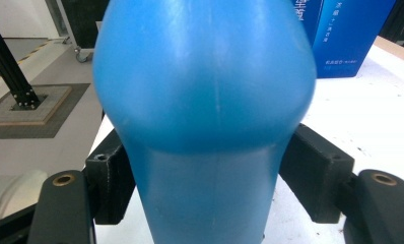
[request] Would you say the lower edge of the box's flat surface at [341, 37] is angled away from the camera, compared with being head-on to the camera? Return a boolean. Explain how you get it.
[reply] Normal (right, down, forward): (0.07, 0.64, -0.76)
Result: true
